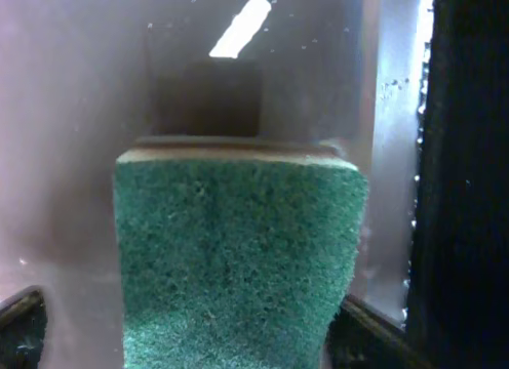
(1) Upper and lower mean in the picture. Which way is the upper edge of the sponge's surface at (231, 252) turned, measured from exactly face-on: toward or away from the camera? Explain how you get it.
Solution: Normal (right, down, forward): x=0.14, y=0.28, z=-0.95
Result: toward the camera
